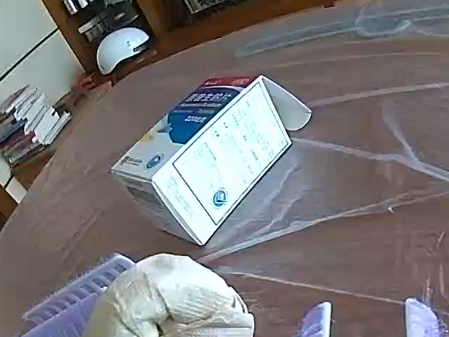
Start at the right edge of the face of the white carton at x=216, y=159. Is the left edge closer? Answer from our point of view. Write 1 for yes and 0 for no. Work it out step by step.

Normal (right, down, forward): (0.62, 0.13, -0.78)
Result: 1

